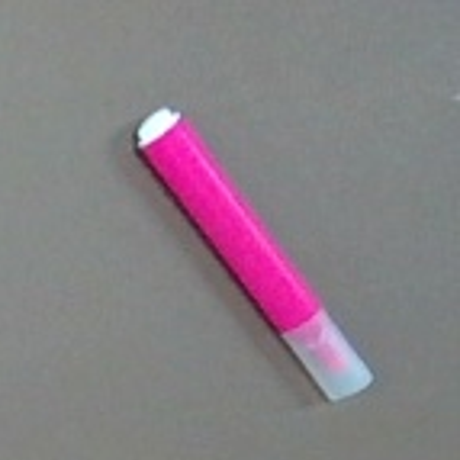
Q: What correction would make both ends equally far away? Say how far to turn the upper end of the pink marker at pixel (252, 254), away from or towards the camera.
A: Turn it 18 degrees away from the camera
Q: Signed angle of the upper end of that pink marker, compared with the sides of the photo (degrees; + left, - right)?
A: 37
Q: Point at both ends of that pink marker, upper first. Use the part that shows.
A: (149, 117) and (356, 392)
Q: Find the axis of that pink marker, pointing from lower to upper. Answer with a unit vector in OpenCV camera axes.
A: [-0.57, -0.77, -0.29]
